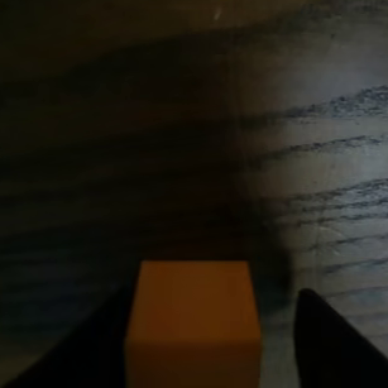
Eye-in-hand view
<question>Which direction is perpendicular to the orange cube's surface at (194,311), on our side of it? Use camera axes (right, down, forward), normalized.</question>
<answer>(0.01, -0.87, -0.49)</answer>
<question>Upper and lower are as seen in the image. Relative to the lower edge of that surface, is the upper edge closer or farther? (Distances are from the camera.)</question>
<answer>farther</answer>
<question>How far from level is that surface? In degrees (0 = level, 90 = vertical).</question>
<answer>84 deg</answer>
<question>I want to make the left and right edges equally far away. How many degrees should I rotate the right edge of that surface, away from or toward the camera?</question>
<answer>turn it 1 deg toward the camera</answer>
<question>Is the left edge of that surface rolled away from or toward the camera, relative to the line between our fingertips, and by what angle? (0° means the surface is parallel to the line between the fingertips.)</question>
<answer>3 deg toward</answer>
